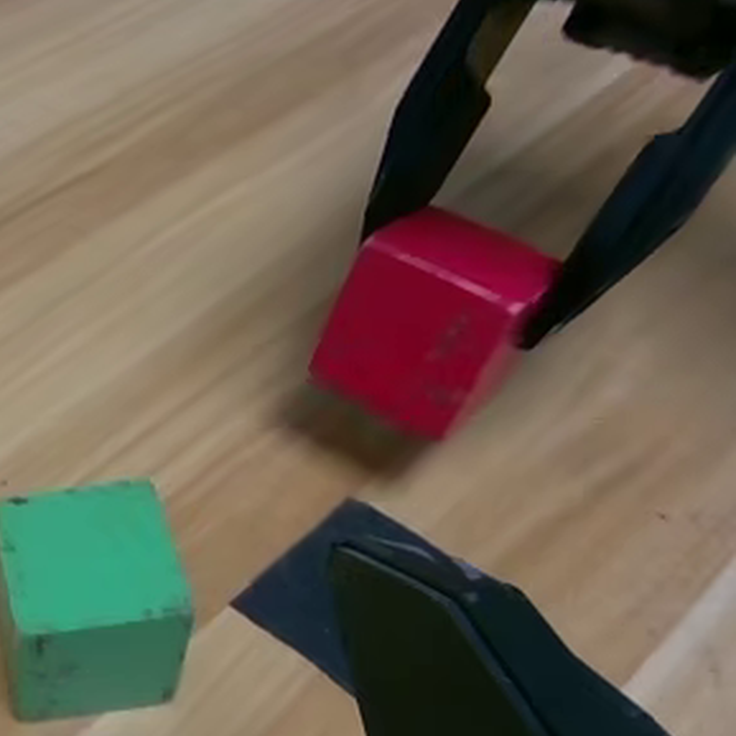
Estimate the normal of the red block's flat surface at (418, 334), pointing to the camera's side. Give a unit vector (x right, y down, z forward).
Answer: [-0.42, 0.28, -0.86]
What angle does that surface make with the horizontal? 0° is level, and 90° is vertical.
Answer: 75 deg.
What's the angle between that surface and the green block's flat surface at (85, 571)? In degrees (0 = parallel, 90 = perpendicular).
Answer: 75 deg.
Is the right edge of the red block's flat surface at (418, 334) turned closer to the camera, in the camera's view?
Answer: Yes.
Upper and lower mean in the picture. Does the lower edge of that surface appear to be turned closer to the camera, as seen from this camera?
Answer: No.
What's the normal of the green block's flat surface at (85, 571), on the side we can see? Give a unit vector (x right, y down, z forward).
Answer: [0.24, -0.72, -0.65]
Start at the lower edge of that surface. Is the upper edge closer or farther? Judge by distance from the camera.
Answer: Farther.
